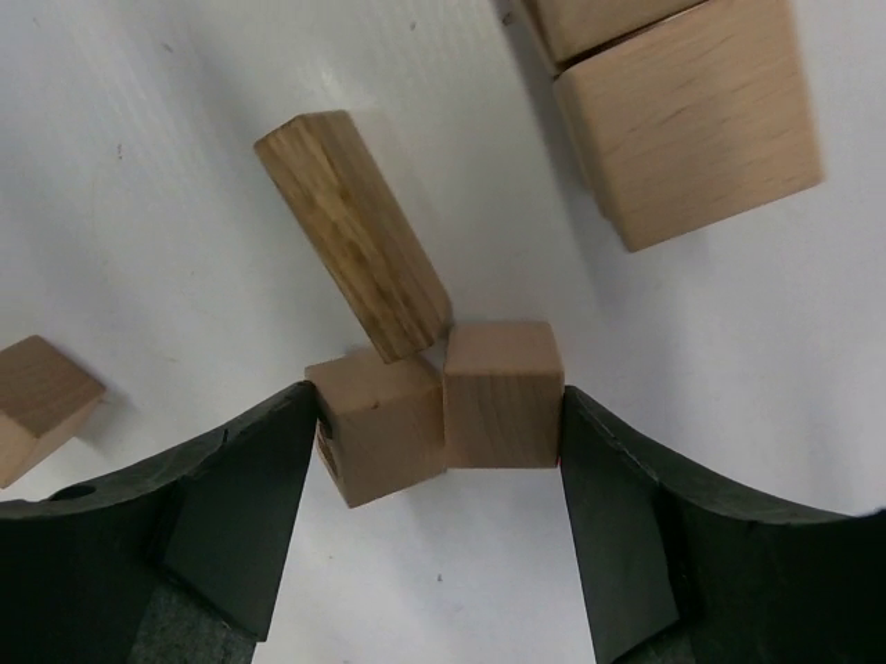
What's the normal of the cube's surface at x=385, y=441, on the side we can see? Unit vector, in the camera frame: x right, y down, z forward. [0.29, 0.38, -0.88]
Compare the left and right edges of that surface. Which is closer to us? the left edge
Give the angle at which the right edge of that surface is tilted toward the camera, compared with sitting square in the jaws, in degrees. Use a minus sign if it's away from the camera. -18
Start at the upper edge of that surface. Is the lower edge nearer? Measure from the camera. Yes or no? no
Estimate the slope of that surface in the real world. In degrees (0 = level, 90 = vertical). 25 degrees
